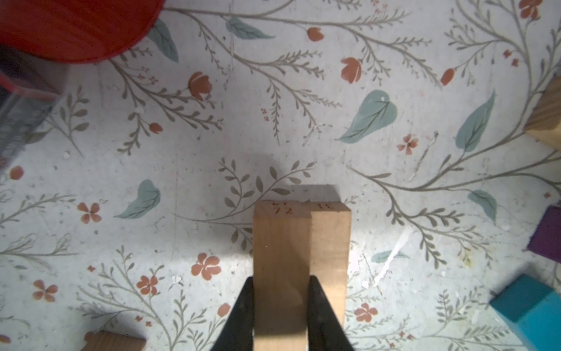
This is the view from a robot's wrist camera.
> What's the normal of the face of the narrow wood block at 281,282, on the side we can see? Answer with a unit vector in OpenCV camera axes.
[0.05, 0.18, -0.98]
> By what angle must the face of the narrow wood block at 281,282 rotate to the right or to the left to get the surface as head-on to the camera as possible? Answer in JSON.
{"turn": "left", "degrees": 4}
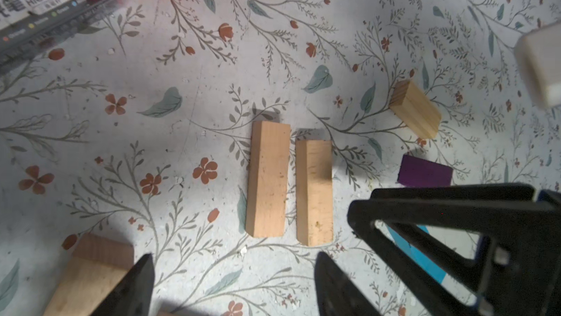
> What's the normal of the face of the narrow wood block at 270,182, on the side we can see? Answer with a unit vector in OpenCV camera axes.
[0.55, 0.05, -0.83]
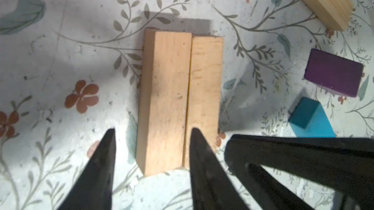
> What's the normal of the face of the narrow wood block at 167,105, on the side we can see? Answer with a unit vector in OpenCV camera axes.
[0.57, 0.35, -0.75]
